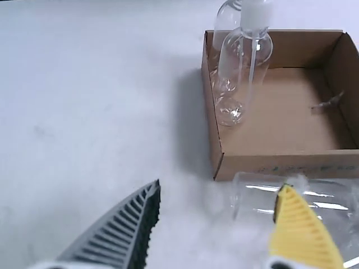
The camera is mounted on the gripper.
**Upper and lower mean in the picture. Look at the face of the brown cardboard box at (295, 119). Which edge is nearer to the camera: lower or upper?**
Lower.

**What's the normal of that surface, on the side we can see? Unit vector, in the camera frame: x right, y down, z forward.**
x=0.02, y=-0.51, z=-0.86

